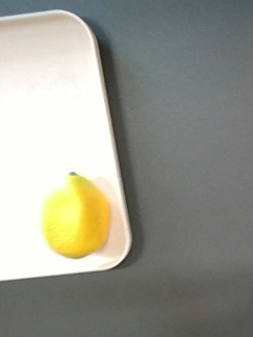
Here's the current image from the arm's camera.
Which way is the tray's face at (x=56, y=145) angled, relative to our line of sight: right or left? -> Left.
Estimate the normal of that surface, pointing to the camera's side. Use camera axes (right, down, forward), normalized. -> (-0.49, 0.01, -0.87)
